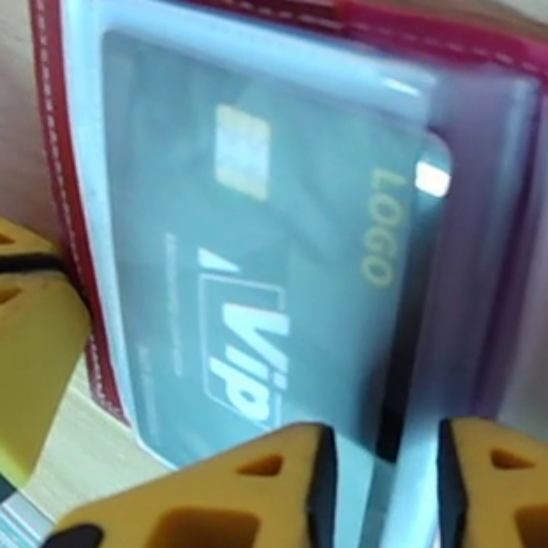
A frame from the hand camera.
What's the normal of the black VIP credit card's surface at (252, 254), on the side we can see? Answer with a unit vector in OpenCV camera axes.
x=-0.60, y=0.46, z=-0.65

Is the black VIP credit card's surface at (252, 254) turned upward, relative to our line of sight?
no

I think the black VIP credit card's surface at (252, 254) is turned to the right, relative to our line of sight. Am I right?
no

